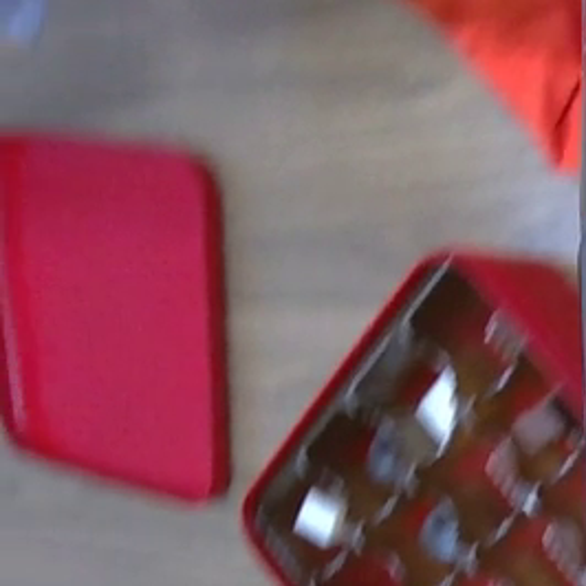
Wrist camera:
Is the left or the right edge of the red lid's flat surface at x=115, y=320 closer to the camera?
Right.
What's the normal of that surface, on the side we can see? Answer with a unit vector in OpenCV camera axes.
x=-0.75, y=0.02, z=-0.66
